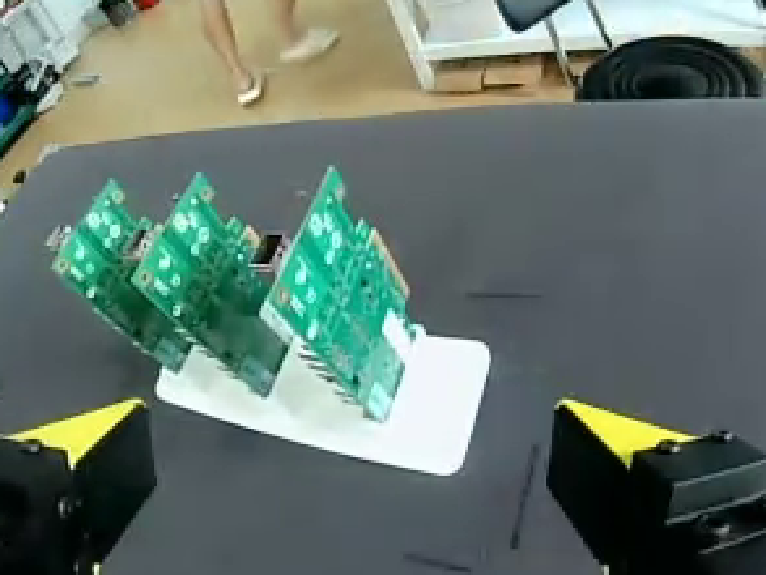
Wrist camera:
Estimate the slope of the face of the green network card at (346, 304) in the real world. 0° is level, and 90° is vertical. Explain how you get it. Normal (right, down, forward): (0.90, 0.06, -0.44)
Up: (-0.34, -0.56, -0.75)
Result: 89 degrees
